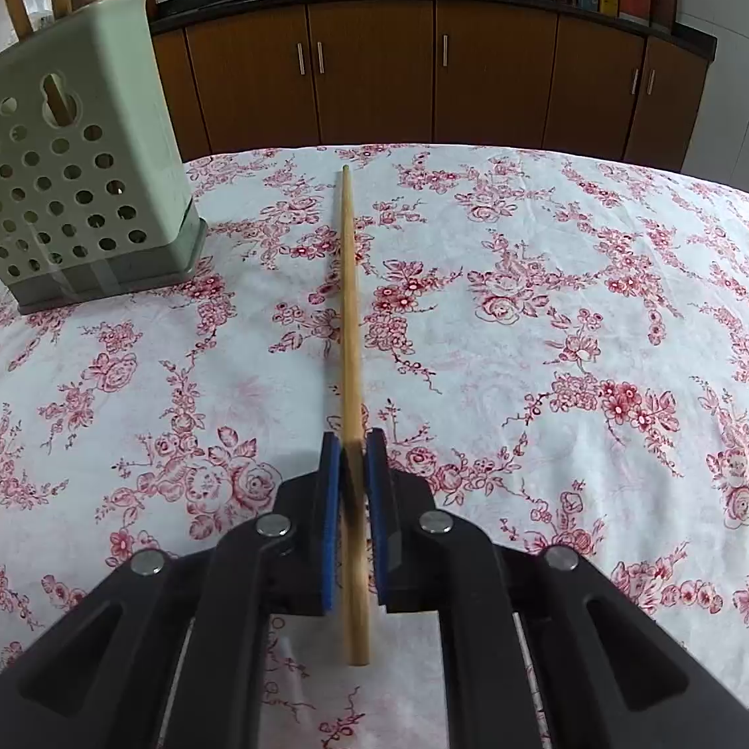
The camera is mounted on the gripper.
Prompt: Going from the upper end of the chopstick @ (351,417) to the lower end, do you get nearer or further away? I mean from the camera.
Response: nearer

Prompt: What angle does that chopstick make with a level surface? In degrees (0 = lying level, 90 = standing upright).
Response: 0 deg

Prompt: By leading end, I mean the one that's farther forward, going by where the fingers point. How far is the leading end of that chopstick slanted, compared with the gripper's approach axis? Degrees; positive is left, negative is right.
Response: 1

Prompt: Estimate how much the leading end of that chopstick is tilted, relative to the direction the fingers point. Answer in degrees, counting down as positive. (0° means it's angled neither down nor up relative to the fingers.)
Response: -36

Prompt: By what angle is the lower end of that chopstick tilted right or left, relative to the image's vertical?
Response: right by 1 deg

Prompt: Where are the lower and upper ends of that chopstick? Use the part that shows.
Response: (357,665) and (346,166)

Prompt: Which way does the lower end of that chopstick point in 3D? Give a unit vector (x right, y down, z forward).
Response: (0.05, 0.81, -0.58)

